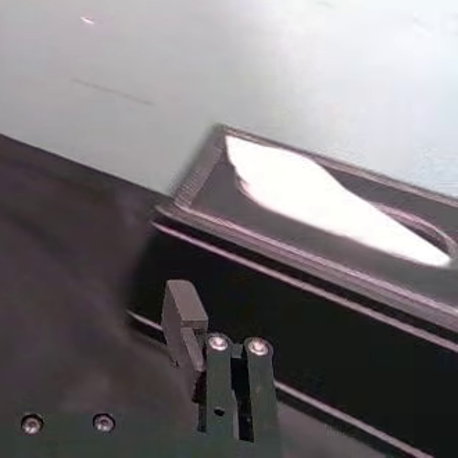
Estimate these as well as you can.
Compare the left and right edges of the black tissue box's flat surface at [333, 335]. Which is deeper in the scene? The left edge
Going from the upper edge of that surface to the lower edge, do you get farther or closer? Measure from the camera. Farther
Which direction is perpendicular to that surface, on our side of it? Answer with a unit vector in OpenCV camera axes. [-0.24, 0.53, -0.81]
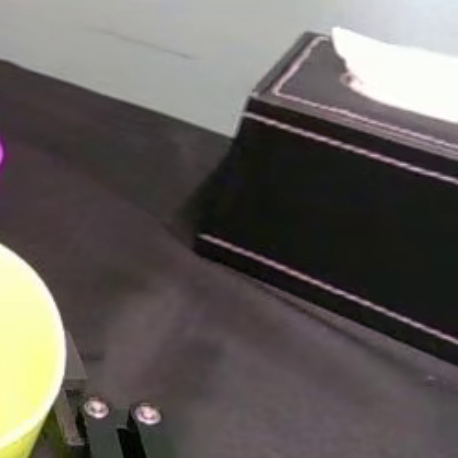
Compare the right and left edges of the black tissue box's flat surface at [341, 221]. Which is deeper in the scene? The left edge
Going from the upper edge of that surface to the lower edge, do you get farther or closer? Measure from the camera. Farther
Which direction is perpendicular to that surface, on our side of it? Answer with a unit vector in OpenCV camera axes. [-0.28, 0.44, -0.85]
